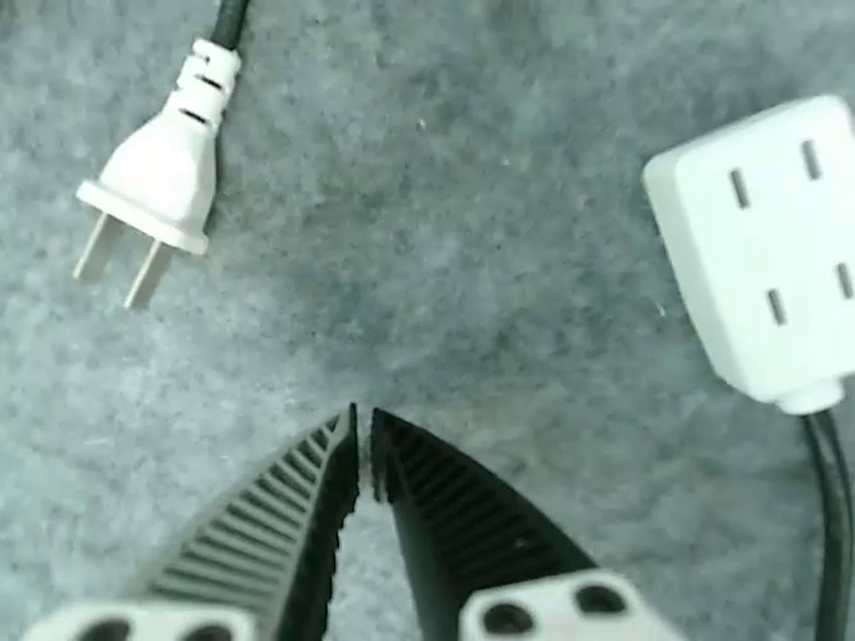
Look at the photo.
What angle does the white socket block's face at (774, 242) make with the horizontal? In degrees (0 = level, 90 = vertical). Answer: 2°
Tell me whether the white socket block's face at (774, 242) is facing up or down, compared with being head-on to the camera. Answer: down
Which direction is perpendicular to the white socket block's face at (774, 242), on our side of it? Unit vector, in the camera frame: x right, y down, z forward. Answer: x=-0.05, y=0.24, z=-0.97
